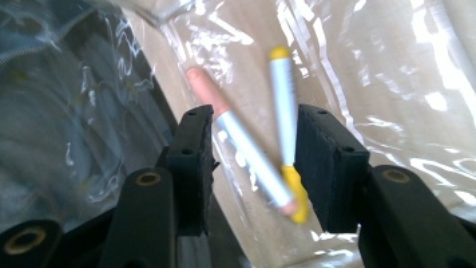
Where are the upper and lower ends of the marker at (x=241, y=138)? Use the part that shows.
(x=191, y=68) and (x=293, y=213)
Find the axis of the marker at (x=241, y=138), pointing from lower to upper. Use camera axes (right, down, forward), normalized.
(-0.58, -0.82, -0.03)
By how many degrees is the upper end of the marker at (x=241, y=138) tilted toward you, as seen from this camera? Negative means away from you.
3
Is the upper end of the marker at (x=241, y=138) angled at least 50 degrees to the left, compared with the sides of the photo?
nope
